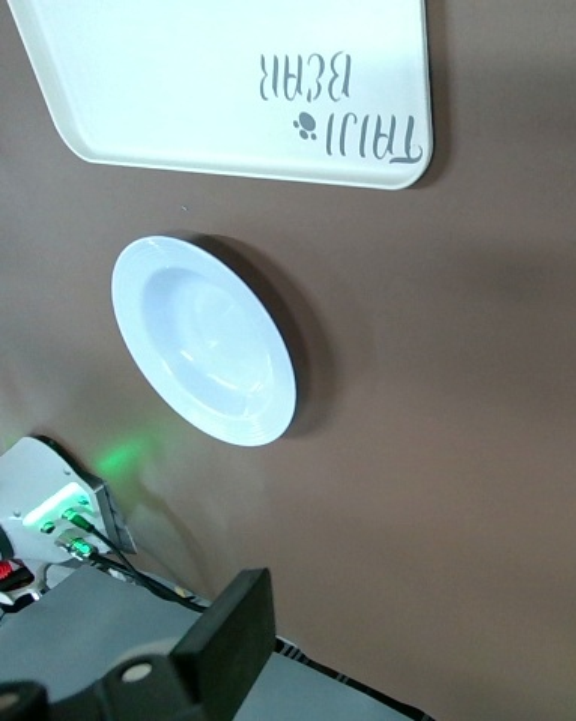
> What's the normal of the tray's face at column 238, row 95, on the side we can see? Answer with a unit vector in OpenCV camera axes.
x=-0.64, y=0.45, z=-0.62
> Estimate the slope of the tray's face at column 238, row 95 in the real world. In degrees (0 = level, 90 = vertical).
1 degree
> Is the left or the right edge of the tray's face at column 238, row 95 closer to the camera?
right
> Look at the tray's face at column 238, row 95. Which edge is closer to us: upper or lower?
upper
